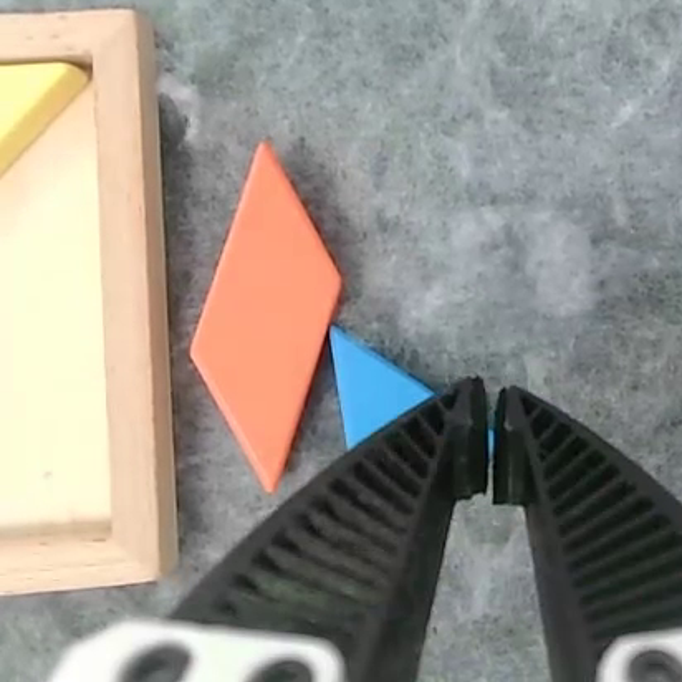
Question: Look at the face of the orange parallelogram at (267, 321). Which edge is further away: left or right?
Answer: the left edge

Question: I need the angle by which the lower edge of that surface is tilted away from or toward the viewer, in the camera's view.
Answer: away from the viewer by 2 deg

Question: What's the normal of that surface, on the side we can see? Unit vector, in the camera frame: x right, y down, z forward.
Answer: x=-0.09, y=0.06, z=-0.99

